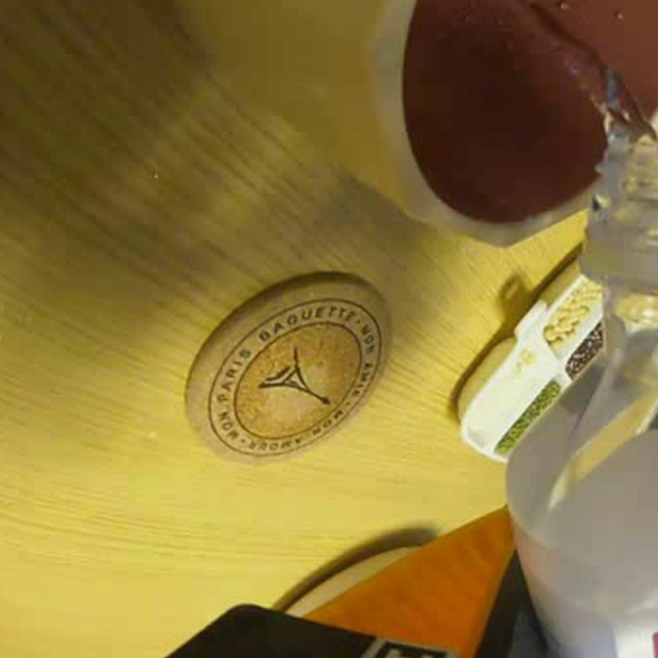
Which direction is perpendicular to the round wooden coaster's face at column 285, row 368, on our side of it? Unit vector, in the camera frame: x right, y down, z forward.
[0.60, 0.46, -0.65]
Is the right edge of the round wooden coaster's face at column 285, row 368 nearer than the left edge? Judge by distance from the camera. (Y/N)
N
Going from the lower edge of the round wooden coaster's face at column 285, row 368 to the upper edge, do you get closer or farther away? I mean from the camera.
Closer.
